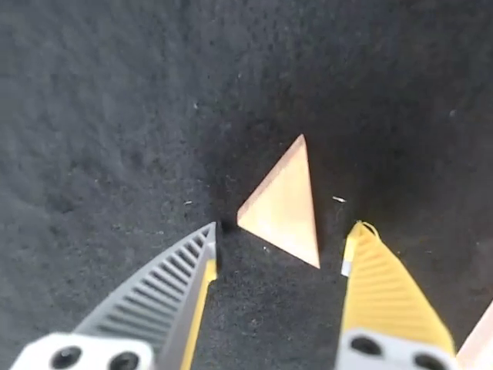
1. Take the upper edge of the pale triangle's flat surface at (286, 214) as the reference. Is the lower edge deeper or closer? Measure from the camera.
Deeper
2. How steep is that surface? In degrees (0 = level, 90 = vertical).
3°
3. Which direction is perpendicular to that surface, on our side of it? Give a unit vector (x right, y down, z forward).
(0.02, 0.48, -0.88)
